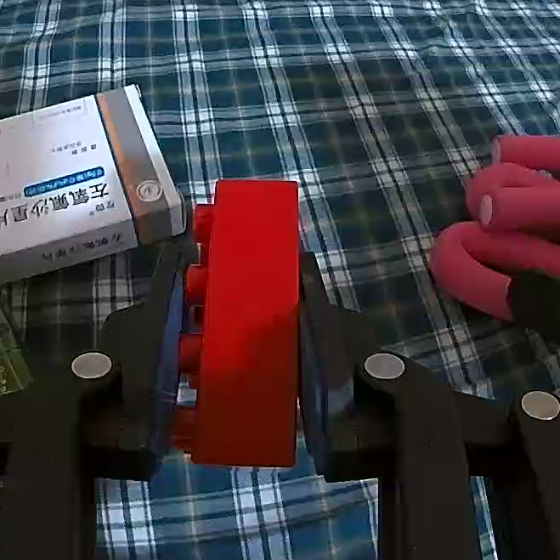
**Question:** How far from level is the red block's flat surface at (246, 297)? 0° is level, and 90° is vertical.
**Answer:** 6°

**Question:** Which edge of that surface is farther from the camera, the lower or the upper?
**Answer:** Upper

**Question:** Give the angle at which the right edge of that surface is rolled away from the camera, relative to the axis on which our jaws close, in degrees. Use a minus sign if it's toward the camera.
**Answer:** -1

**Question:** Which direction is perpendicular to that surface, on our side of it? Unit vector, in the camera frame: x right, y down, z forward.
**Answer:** x=0.07, y=-0.36, z=-0.93

